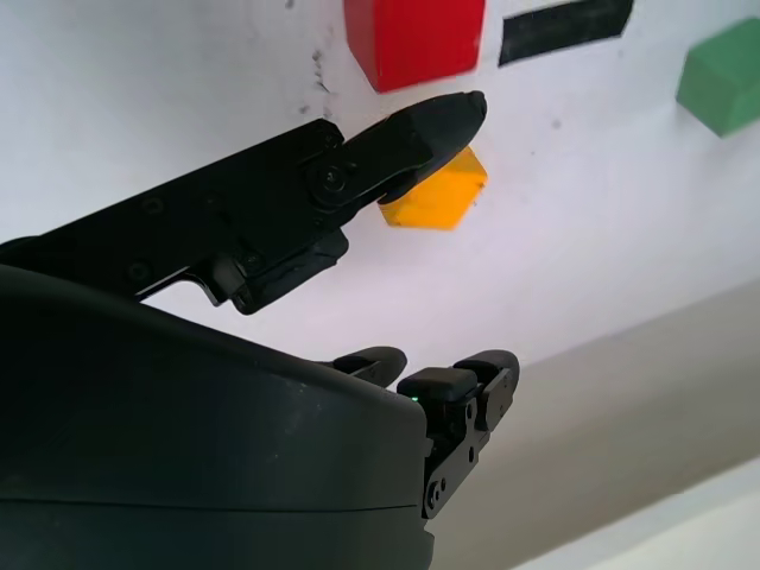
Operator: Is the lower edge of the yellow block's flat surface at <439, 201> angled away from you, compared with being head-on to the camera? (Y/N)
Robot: Y
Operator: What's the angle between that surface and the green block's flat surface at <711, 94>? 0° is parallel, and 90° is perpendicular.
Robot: 87°
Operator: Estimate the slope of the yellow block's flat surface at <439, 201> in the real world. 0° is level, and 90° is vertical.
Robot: 2°
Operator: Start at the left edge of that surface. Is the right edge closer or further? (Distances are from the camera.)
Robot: further
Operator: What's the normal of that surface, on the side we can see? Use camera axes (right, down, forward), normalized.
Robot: [0.32, 0.81, -0.49]
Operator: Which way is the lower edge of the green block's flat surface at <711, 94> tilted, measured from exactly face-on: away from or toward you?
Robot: away
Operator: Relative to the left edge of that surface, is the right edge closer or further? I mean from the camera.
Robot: closer
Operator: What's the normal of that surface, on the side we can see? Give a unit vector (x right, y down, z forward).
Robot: [-0.87, 0.47, 0.11]
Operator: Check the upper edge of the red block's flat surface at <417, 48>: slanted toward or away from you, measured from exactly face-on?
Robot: toward
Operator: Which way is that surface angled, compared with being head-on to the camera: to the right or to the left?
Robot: right
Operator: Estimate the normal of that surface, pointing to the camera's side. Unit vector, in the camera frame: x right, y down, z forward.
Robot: [0.31, 0.80, -0.51]
